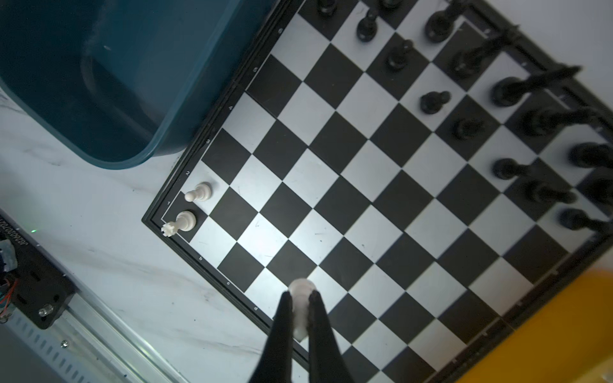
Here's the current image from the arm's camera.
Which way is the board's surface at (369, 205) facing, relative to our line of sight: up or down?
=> Down.
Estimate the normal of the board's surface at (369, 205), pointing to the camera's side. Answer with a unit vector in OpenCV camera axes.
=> (-0.09, 0.17, -0.98)
